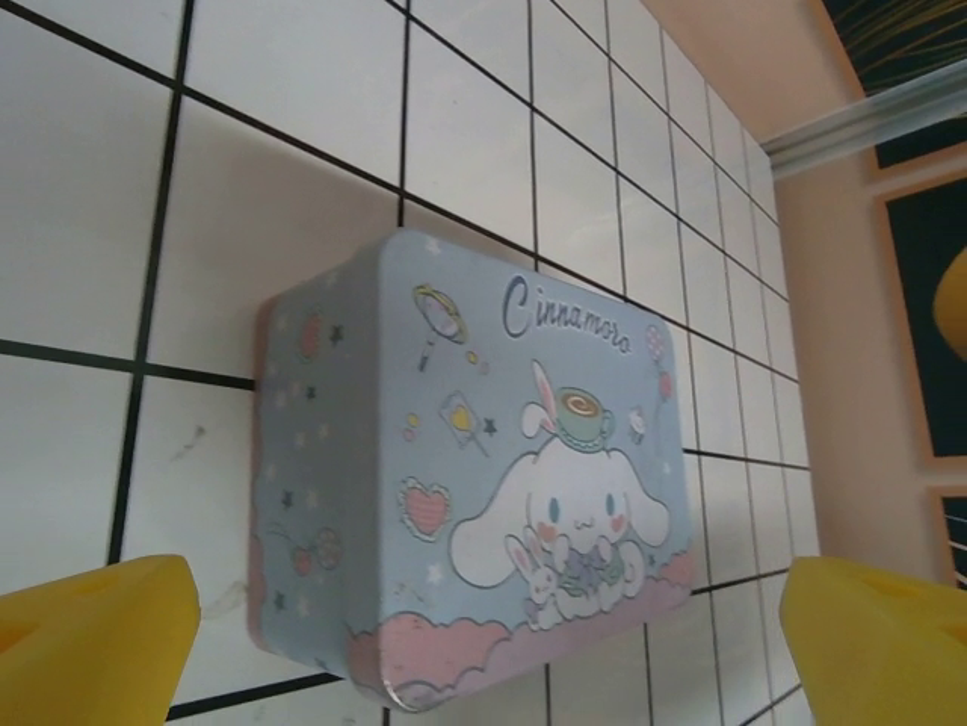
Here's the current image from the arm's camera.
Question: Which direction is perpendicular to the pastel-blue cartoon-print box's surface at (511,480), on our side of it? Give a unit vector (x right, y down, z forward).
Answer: [0.72, -0.15, -0.67]

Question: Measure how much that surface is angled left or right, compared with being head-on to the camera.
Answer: 49° right

